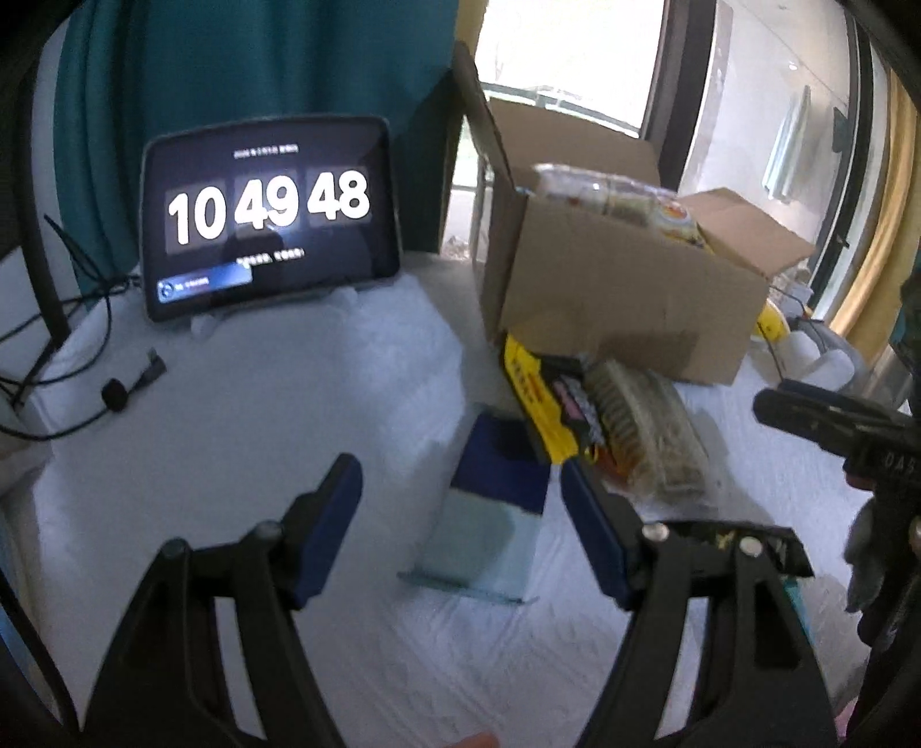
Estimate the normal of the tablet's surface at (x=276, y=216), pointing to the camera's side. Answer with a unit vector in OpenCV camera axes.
(0.53, 0.18, -0.83)
